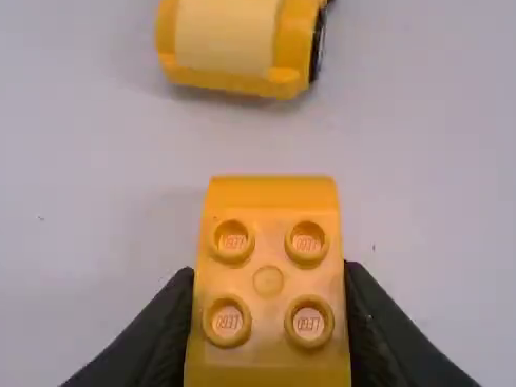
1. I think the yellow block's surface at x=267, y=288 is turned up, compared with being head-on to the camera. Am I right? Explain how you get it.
Normal (right, down, forward): x=-0.06, y=-0.36, z=-0.93
Result: yes
